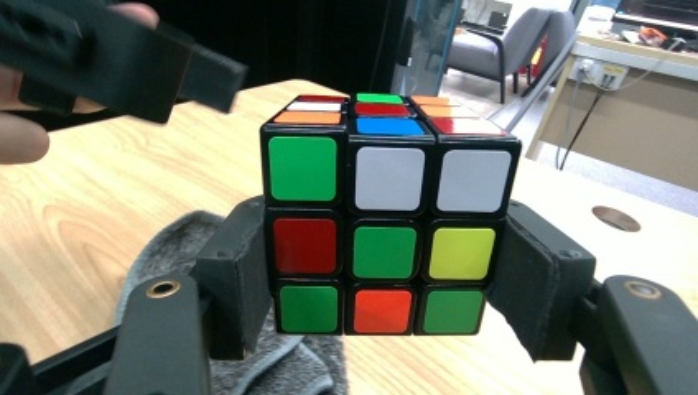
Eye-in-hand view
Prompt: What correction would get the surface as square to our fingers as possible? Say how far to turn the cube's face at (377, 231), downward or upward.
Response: turn it up by 4 degrees

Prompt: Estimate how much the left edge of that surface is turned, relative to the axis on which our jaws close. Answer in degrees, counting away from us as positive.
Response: 0

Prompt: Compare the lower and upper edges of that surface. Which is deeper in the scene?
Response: lower

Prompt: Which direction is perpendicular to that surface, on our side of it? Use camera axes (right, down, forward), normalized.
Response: [0.00, 0.37, -0.93]

